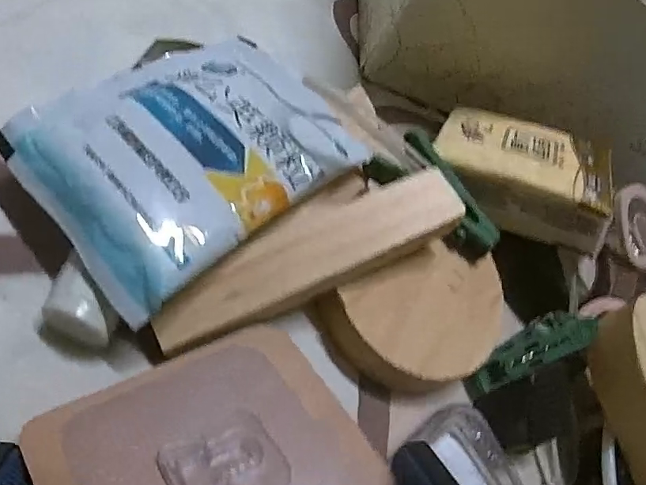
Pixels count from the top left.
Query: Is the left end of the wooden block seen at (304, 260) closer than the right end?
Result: yes
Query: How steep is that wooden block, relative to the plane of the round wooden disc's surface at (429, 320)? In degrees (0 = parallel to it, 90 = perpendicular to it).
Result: 15°
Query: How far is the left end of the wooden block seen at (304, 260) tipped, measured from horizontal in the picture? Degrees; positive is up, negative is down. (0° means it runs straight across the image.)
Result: -25
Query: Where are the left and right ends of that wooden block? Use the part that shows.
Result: (153, 332) and (455, 188)
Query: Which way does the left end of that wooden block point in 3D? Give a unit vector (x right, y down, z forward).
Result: (-0.87, 0.41, -0.29)
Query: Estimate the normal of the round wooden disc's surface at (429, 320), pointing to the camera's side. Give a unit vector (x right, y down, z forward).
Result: (0.37, -0.44, -0.82)
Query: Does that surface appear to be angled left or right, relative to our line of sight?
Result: right
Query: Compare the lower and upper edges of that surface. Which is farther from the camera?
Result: the upper edge
